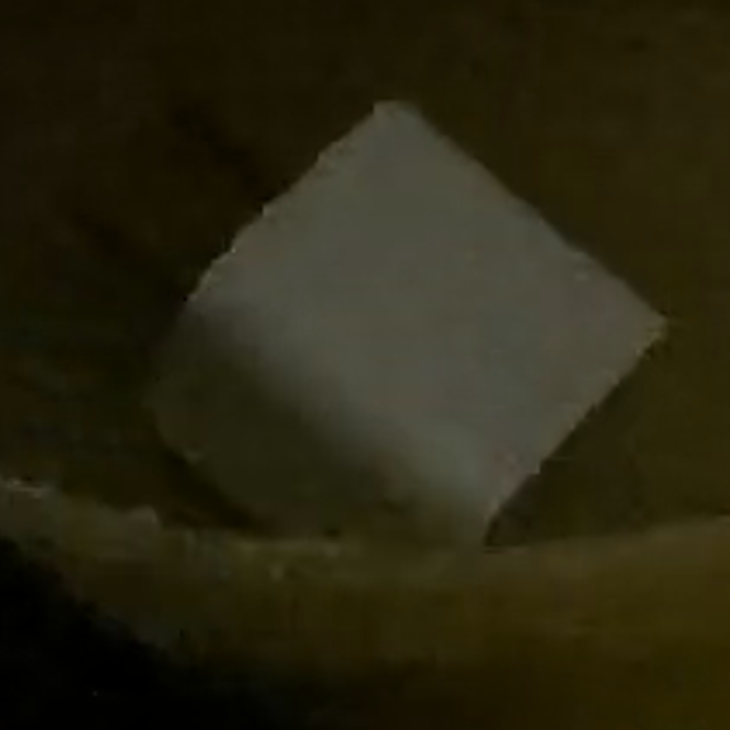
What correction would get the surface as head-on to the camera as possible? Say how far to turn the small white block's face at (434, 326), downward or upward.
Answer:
Turn it down by 28°.
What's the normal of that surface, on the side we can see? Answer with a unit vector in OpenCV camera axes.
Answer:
x=0.17, y=-0.44, z=-0.88
